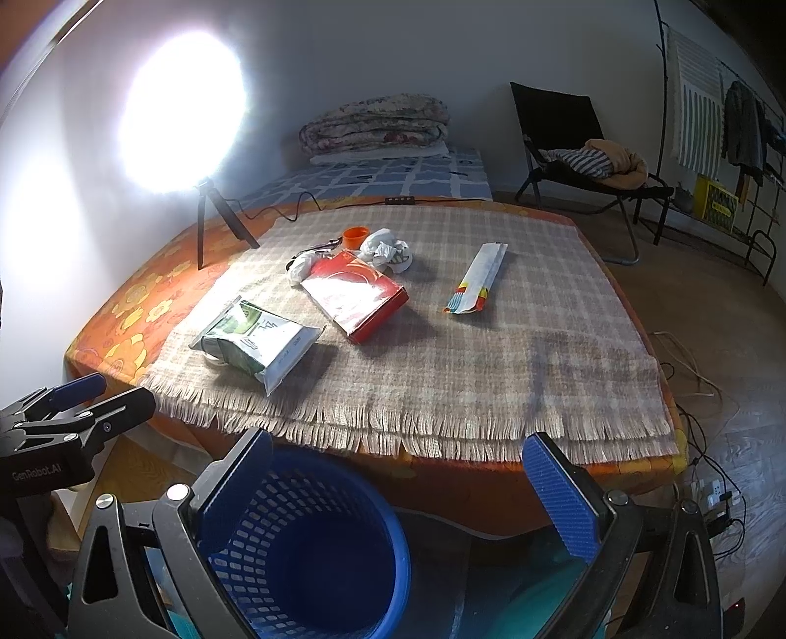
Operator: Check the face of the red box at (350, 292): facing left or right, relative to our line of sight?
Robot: left
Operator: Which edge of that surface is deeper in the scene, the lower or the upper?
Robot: upper
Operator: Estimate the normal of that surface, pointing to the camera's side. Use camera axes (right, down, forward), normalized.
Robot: x=-0.34, y=-0.57, z=-0.75
